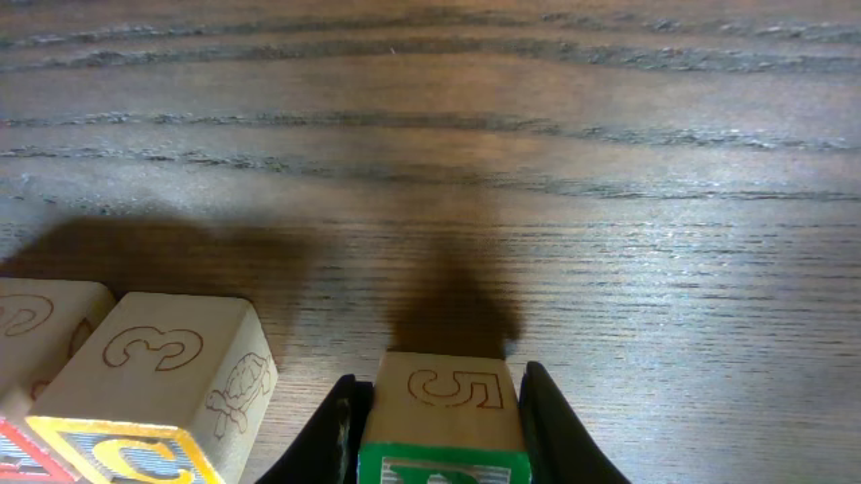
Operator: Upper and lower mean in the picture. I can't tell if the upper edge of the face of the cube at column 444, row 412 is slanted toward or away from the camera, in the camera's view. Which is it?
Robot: Away from the camera
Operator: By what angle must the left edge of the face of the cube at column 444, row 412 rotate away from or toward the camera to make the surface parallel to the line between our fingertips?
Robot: Turn it away from the camera by 3 deg
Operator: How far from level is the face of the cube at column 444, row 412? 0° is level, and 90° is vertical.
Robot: 74 deg
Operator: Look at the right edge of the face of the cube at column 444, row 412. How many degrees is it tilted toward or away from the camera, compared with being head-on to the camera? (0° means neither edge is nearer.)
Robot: Away from the camera by 7 deg
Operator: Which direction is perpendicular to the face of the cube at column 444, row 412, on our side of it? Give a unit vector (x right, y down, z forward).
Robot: x=0.06, y=-0.93, z=-0.37
